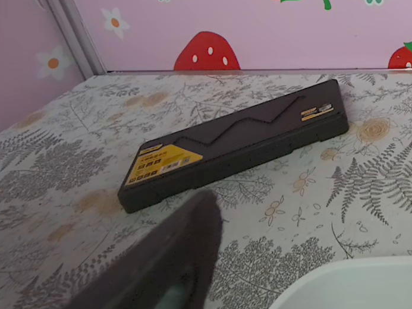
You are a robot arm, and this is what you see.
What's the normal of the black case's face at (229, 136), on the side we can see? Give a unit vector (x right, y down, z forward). x=-0.37, y=-0.78, z=-0.50
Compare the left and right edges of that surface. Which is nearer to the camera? the right edge
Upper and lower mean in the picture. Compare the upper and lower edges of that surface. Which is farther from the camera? the upper edge
